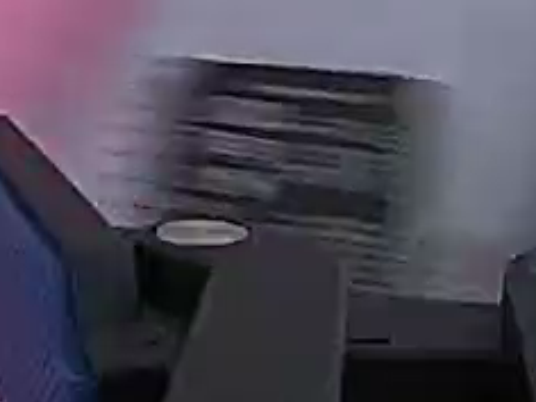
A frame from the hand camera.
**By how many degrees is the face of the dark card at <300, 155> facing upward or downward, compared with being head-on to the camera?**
upward by 32°

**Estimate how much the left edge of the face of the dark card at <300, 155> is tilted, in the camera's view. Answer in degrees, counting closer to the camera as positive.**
2

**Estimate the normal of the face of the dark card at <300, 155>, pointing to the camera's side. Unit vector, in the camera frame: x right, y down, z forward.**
x=0.02, y=-0.51, z=-0.86

